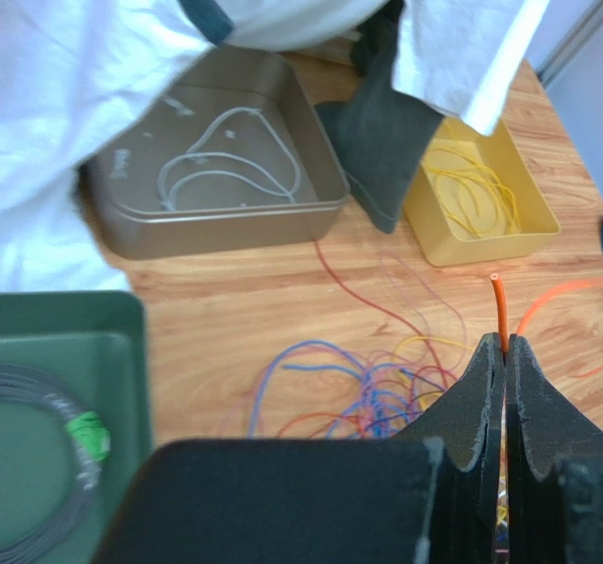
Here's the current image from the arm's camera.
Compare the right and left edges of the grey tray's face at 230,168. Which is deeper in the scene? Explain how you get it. Normal (right, down, forward): [0.28, -0.48, -0.83]
Result: the right edge
